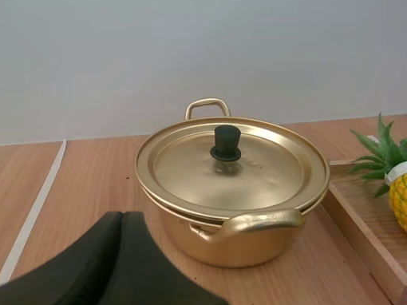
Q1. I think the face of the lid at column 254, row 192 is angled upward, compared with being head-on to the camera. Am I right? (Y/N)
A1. Y

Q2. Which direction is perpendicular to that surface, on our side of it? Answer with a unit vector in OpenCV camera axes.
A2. (-0.01, -0.86, -0.51)

